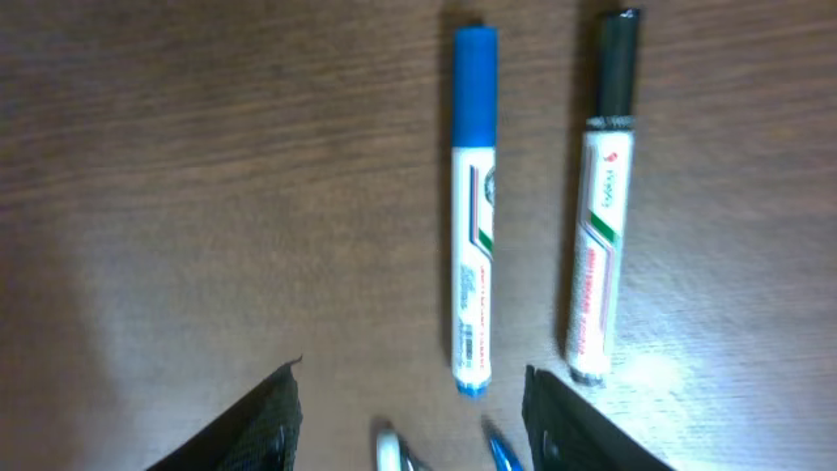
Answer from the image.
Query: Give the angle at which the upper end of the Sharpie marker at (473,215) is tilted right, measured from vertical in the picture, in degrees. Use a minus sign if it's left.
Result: 1
